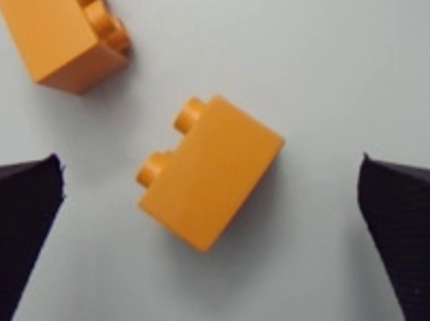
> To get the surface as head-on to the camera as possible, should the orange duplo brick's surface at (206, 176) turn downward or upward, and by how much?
Turn it 5 deg up
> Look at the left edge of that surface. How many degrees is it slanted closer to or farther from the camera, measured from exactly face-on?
0 deg
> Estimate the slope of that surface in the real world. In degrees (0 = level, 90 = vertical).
5 deg
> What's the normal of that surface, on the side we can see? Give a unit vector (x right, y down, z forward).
[0.01, 0.05, -1.00]
